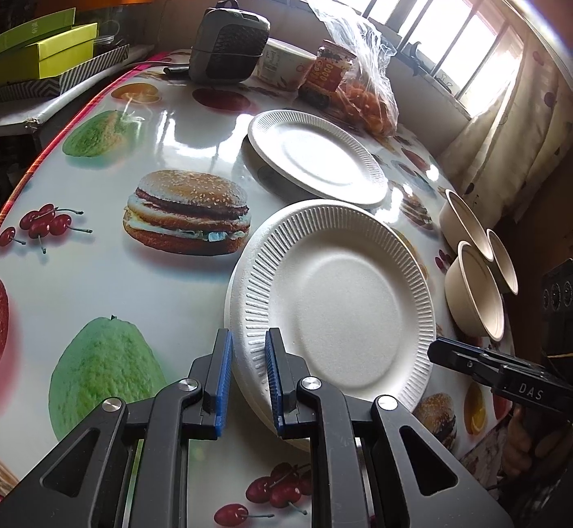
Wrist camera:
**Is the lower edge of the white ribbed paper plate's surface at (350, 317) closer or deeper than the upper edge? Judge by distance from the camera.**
closer

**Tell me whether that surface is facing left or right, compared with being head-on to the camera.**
right

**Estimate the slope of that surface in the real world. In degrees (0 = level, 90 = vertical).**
4°

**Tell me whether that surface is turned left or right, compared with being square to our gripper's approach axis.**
right

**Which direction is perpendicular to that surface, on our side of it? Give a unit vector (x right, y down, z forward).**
[0.41, -0.42, -0.81]

